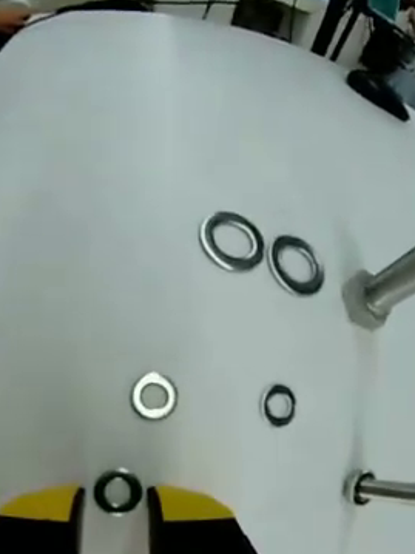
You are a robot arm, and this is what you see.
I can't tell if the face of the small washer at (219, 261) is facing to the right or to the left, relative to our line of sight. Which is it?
to the right

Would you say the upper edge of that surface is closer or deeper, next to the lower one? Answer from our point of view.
deeper

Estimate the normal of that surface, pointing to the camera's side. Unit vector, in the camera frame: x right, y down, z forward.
x=0.27, y=-0.46, z=-0.85

